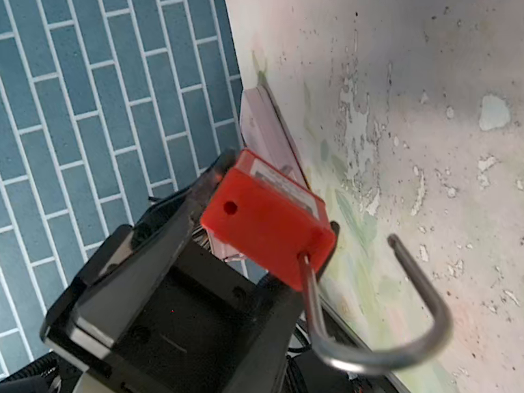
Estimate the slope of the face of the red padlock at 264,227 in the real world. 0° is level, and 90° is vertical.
66°.
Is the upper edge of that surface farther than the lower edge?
No.
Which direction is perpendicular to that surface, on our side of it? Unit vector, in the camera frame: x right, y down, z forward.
[-0.10, 0.33, -0.94]
